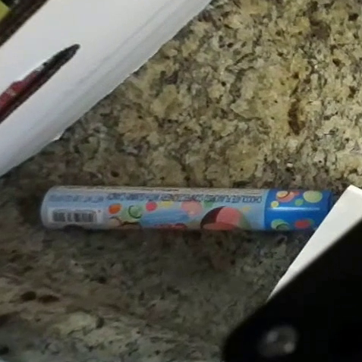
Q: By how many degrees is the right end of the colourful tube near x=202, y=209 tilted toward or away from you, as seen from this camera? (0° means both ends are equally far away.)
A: toward by 19 degrees
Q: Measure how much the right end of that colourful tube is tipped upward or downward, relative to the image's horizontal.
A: 0 degrees
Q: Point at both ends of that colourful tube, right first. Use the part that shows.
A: x=333, y=210 and x=40, y=208
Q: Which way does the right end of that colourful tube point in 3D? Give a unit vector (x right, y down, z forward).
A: [0.94, 0.05, -0.34]
